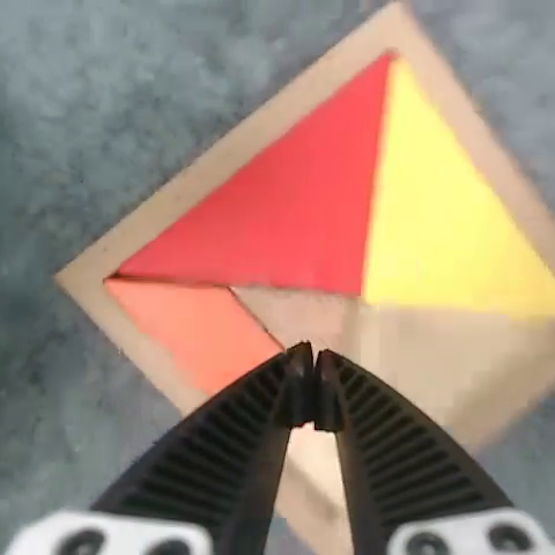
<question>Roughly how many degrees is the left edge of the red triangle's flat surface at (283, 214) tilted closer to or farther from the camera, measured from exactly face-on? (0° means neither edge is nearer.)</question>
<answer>Farther by 3 degrees</answer>
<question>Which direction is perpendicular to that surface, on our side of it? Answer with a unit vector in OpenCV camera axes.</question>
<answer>(-0.06, 0.14, -0.99)</answer>
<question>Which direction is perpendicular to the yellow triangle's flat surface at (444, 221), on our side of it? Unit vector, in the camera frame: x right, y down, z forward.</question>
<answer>(-0.02, 0.16, -0.99)</answer>
